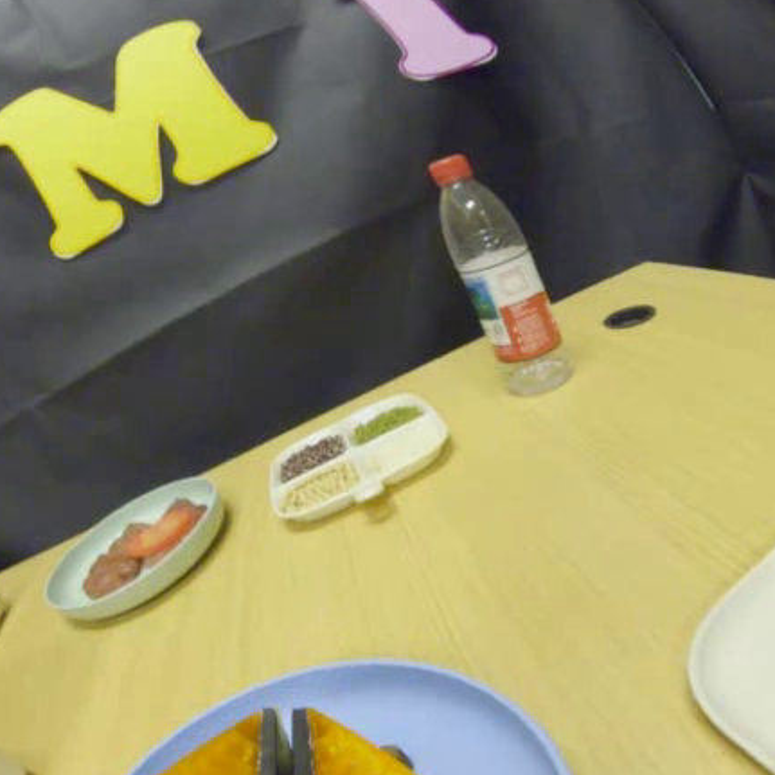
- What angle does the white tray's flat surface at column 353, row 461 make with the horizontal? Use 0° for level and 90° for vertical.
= 1°.
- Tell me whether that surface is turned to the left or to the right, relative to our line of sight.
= Left.
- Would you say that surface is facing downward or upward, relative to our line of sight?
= Up.
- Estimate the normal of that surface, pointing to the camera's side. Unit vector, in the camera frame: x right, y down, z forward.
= x=-0.42, y=-0.85, z=-0.32
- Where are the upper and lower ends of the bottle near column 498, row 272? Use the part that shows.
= column 443, row 157 and column 543, row 392
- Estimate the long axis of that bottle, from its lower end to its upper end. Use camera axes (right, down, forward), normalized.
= x=-0.35, y=-0.91, z=-0.21
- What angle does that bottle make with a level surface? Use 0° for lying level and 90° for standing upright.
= 83°.
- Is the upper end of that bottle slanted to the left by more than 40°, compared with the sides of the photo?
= No.
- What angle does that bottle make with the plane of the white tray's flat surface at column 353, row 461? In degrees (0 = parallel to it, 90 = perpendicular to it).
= 82°.
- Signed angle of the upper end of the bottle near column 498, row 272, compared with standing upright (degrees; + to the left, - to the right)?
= -3
